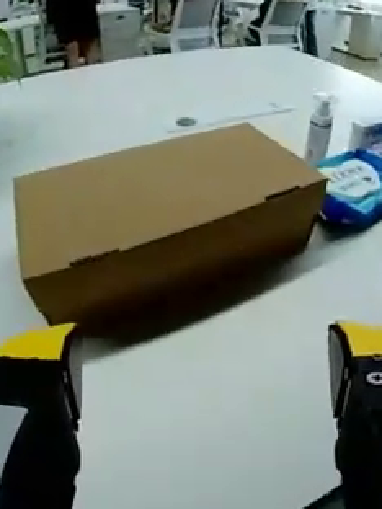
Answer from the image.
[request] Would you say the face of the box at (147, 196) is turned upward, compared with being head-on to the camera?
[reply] yes
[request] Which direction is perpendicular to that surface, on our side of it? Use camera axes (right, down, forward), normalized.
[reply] (-0.02, -0.69, -0.72)
